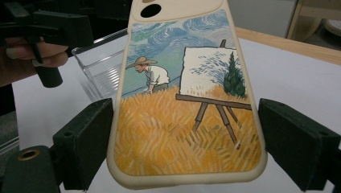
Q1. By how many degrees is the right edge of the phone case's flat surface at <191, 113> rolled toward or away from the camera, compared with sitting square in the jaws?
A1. Toward the camera by 4°

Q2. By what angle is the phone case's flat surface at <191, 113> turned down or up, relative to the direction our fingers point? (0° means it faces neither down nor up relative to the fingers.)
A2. Up by 41°

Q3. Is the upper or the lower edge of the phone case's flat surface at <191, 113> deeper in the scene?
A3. The upper edge

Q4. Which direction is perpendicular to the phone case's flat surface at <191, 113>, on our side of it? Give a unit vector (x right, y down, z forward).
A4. x=-0.07, y=-0.39, z=-0.92

